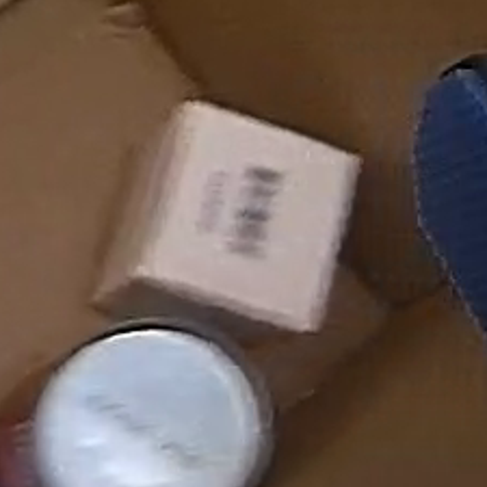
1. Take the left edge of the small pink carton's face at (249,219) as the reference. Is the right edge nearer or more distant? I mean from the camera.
More distant
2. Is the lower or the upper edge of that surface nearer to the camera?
Lower
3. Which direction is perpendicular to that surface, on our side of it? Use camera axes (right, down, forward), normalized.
[0.28, -0.27, -0.92]
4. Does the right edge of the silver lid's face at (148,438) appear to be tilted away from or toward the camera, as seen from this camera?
Away
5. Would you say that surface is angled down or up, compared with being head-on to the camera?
Up
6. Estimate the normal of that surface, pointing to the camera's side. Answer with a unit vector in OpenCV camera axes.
[0.28, -0.28, -0.92]
